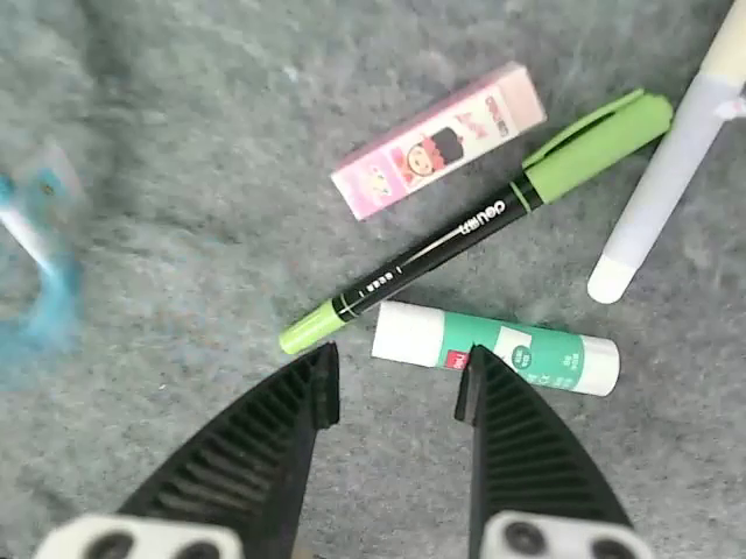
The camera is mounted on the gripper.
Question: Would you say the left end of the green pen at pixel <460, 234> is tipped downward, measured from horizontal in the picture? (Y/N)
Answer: Y

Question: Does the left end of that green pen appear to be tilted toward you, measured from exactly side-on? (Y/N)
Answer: N

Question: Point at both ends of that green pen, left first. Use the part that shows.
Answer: <281, 349> and <667, 100>

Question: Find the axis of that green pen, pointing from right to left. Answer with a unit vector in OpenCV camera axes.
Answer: [-0.79, 0.52, 0.31]

